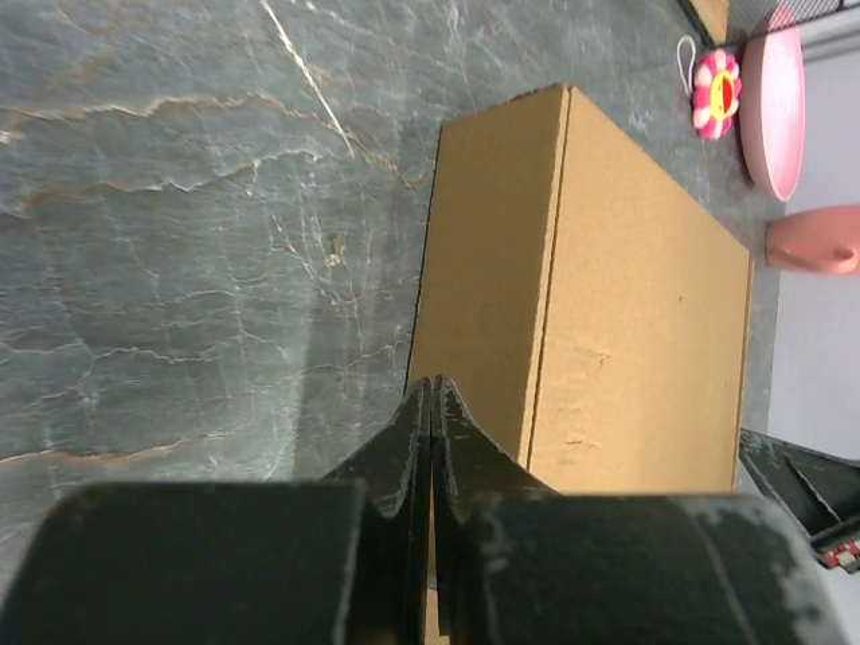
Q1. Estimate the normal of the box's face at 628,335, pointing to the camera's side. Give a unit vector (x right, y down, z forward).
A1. x=0.70, y=0.05, z=-0.71

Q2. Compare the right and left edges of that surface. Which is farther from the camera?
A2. right

